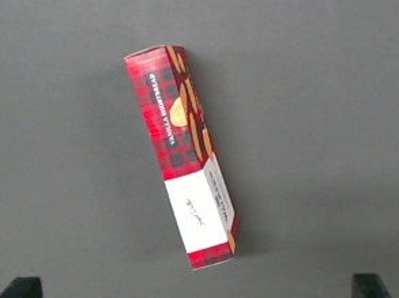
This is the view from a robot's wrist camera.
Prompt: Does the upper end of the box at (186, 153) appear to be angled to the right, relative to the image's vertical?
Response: nope

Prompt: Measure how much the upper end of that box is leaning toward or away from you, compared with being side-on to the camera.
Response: 6° toward

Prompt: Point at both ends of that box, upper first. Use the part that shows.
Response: (150, 47) and (222, 261)

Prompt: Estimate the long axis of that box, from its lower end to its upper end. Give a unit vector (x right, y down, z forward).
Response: (-0.32, -0.94, -0.10)

